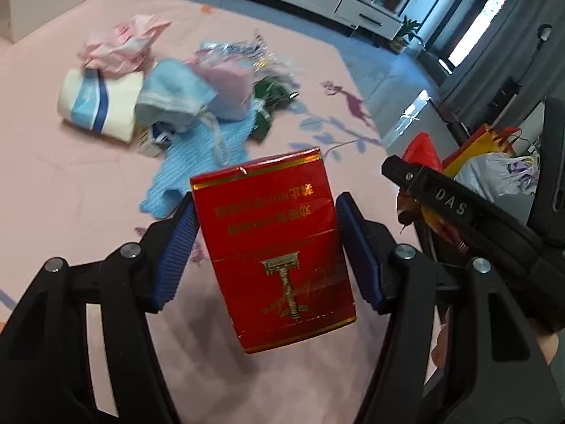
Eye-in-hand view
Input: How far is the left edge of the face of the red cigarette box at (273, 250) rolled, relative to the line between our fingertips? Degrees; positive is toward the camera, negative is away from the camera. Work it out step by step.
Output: Normal (right, down, forward): x=0.13, y=0.06, z=-0.99
Line between the fingertips: x=1.00, y=-0.01, z=0.07
Result: 4
